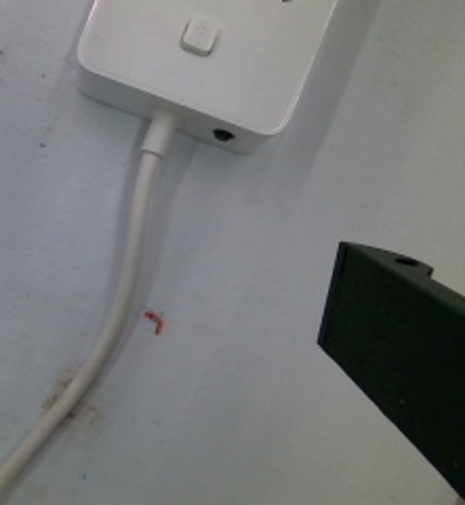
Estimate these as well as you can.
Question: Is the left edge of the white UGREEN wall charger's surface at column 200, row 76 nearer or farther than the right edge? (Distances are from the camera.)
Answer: nearer

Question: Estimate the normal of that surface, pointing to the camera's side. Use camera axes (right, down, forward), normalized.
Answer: [0.28, -0.02, -0.96]

